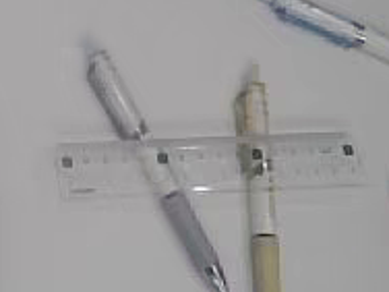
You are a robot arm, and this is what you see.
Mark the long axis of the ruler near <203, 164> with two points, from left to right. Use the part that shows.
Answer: <58, 172> and <363, 155>
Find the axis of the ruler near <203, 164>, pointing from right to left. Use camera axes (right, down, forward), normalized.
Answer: x=-0.89, y=0.05, z=-0.45
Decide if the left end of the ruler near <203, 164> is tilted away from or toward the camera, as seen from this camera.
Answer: toward
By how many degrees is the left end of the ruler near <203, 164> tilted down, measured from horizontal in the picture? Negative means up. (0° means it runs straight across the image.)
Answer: 3
